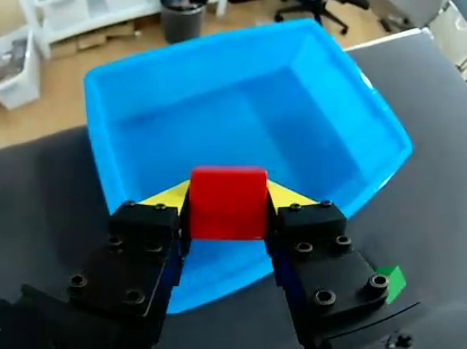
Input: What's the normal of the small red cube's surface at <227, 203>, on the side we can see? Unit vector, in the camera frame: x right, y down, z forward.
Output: (-0.02, 0.07, -1.00)
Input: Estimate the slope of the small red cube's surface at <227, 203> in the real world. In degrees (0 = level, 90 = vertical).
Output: 23 deg
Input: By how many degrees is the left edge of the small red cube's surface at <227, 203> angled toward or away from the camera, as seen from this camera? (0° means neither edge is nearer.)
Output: 3 deg away
